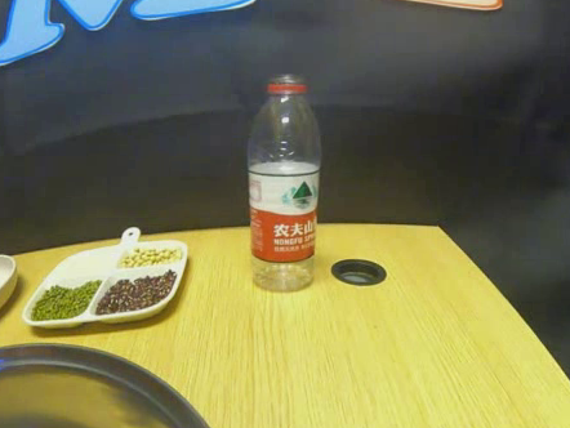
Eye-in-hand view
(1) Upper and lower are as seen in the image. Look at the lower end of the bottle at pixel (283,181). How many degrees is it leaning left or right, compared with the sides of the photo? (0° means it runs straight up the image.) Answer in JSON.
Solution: {"direction": "none", "degrees": 0}
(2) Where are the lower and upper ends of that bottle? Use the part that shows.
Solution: (283,290) and (284,75)
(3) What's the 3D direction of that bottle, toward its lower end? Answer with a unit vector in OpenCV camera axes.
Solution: x=0.00, y=0.99, z=0.17
